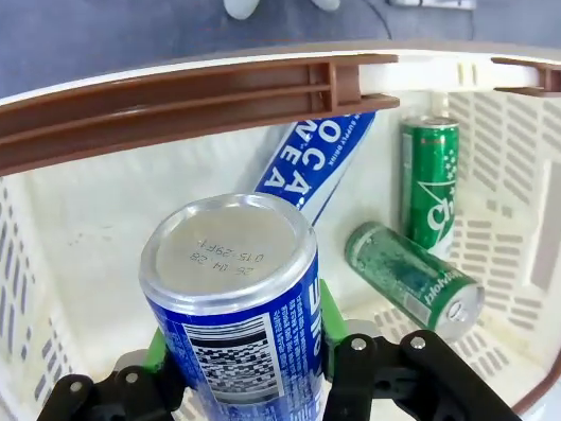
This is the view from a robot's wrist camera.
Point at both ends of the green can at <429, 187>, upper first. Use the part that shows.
<427, 116> and <426, 257>
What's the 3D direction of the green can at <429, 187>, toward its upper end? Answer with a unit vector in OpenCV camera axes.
x=-0.10, y=-0.94, z=-0.32
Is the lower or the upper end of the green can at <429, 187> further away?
The lower end
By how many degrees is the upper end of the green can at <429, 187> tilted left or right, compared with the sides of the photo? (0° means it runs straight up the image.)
0 deg
